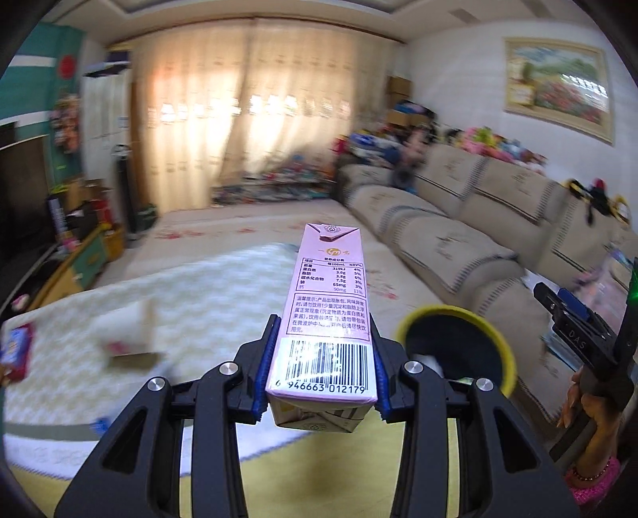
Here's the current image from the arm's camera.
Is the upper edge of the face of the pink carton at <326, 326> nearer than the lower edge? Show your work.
Normal (right, down, forward): x=0.03, y=-0.77, z=-0.63
Result: No.
